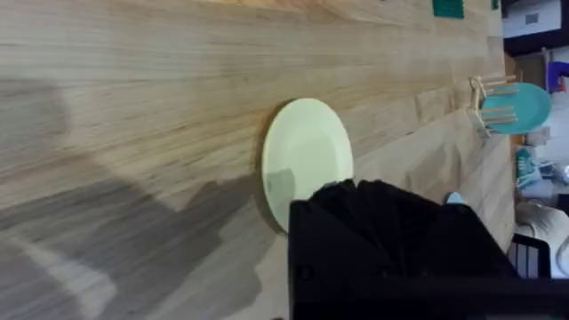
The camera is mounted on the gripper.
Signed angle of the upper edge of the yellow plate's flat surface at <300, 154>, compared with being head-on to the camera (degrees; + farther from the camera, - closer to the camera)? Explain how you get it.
Normal (right, down, forward): x=0.73, y=0.00, z=-0.68
Result: 1
